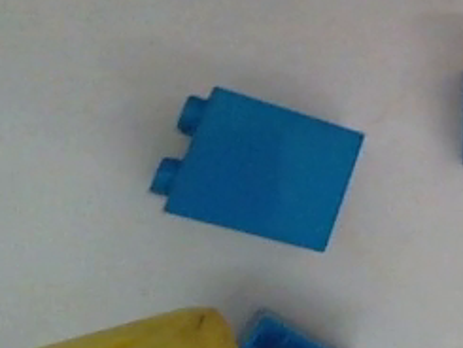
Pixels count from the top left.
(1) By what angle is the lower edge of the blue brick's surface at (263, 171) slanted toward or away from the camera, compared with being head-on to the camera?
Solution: 0 deg
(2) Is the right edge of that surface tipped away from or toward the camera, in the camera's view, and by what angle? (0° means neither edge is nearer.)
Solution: Away by 3 deg
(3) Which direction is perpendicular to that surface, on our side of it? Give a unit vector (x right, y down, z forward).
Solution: [0.01, 0.00, -1.00]
